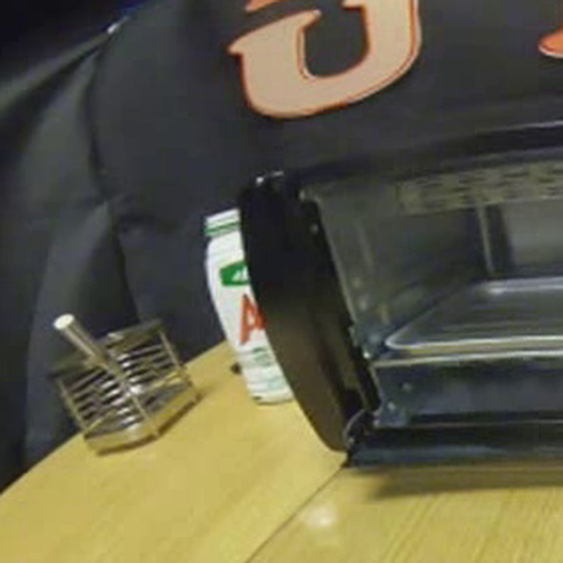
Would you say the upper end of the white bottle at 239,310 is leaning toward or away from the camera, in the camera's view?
toward
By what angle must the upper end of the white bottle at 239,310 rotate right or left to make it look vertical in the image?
turn it right by 16 degrees
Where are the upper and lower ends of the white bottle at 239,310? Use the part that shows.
215,215 and 271,407
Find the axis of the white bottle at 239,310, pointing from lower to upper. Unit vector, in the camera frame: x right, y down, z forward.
(-0.25, -0.93, -0.26)
